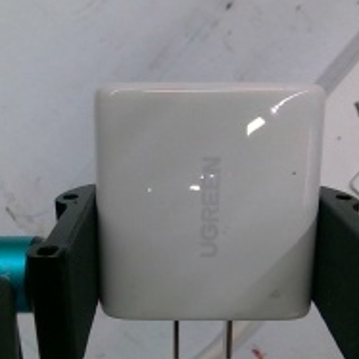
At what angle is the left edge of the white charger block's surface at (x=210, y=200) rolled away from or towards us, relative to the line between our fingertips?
2° away

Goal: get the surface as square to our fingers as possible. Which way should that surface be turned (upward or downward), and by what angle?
turn it 7° down

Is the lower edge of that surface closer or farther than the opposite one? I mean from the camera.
farther

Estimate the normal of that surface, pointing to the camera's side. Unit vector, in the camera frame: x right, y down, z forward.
(0.00, 0.10, -1.00)

